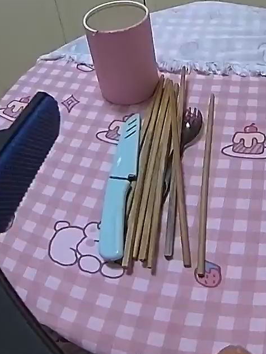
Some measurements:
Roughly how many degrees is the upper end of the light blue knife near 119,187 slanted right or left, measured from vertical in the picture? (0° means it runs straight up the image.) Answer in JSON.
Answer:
{"direction": "right", "degrees": 12}
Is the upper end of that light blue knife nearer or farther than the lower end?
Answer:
Farther
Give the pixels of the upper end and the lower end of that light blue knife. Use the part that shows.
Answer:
135,113 and 104,260
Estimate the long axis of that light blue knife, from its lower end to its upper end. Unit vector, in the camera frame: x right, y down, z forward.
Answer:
x=0.16, y=-0.79, z=0.60
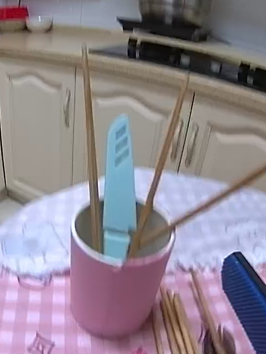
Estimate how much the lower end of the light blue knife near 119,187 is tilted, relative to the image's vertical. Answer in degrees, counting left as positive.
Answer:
0
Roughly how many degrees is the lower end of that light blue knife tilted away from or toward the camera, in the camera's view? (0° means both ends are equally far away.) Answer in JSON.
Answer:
{"direction": "toward", "degrees": 1}
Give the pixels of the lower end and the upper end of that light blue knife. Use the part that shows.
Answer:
118,261 and 119,114
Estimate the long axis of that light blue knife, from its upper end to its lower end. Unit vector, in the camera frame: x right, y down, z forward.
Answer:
x=0.00, y=1.00, z=-0.05
